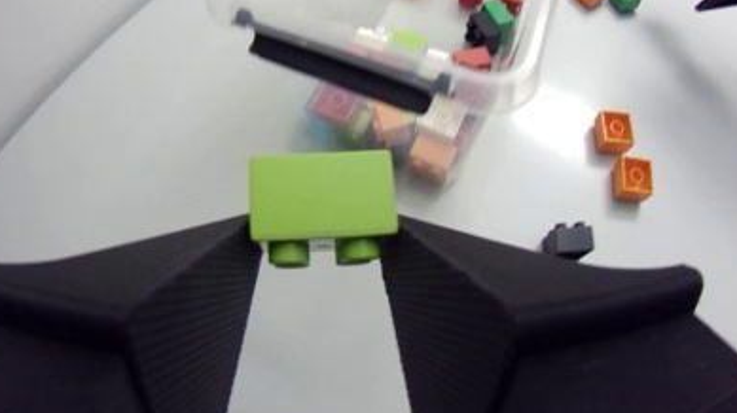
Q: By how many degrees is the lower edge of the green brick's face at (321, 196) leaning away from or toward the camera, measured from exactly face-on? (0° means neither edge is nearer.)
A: 13° toward the camera
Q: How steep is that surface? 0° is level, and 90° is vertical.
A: 12°
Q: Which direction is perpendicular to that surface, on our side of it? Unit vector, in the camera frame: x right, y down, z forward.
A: [0.10, -0.20, -0.97]
